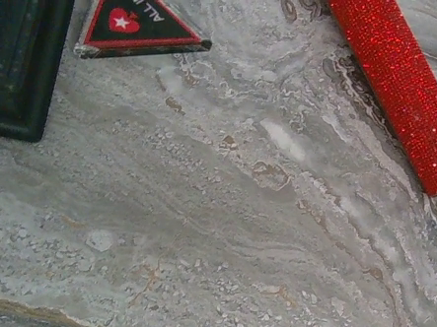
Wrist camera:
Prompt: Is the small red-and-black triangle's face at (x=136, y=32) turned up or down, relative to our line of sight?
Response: up

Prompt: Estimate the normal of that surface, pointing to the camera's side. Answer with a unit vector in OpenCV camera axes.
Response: [0.22, -0.39, -0.89]

